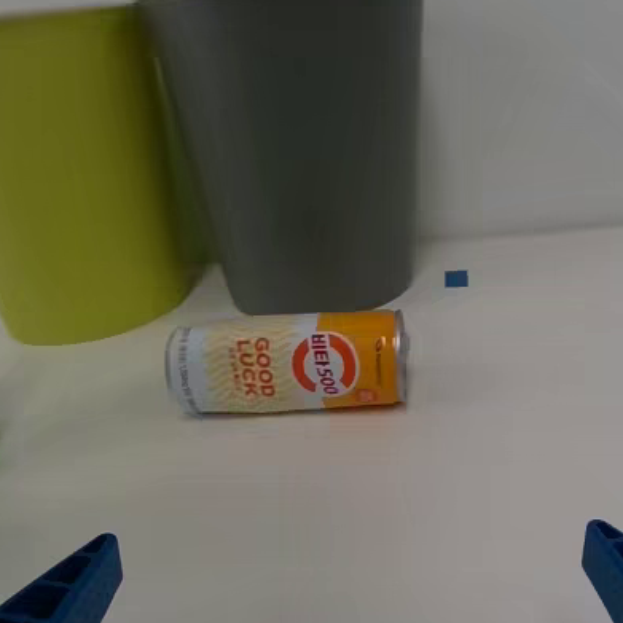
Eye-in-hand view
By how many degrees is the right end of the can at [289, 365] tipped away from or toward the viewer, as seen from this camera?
16 degrees toward the viewer.

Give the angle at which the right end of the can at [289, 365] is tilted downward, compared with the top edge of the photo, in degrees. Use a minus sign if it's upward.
-3

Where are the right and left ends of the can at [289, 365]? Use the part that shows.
[408, 359] and [166, 371]

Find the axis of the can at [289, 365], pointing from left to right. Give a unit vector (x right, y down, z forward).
x=0.97, y=-0.06, z=-0.22

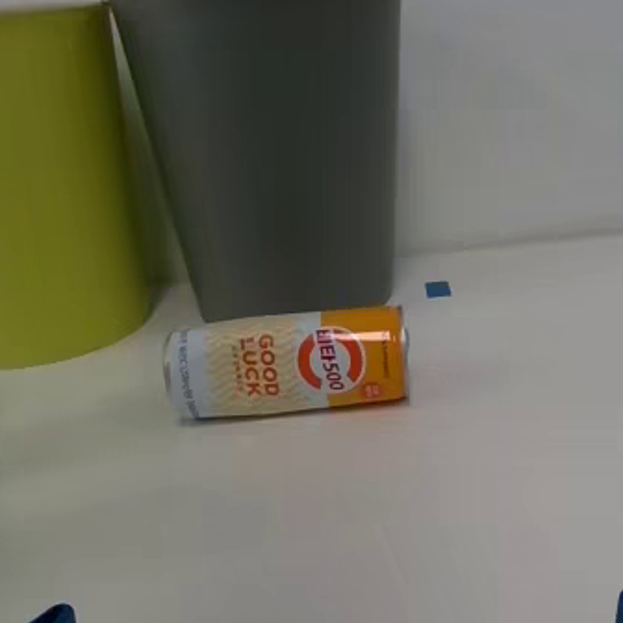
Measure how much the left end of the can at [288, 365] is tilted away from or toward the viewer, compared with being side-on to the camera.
9 degrees away from the viewer.

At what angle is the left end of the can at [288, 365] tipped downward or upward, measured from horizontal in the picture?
8 degrees downward.

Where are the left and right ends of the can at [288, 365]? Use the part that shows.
[165, 382] and [408, 347]

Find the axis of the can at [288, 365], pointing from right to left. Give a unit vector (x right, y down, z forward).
x=-0.98, y=0.15, z=0.10

